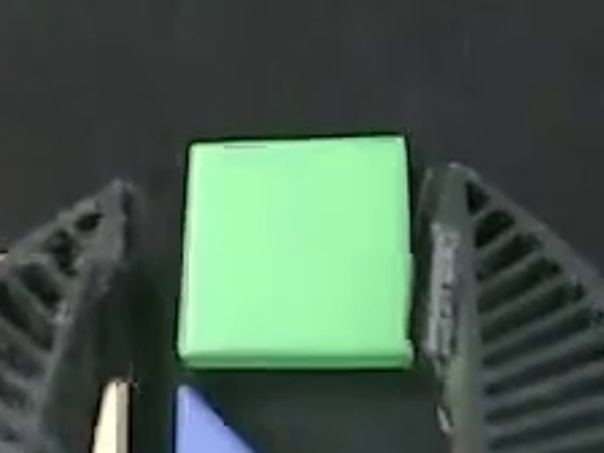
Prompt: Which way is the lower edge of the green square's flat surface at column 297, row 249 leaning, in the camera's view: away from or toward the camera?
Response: Toward.

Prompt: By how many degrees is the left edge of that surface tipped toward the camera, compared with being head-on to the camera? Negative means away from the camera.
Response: -5

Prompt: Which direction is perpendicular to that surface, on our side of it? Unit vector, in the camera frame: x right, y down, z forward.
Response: [-0.08, -0.26, -0.96]

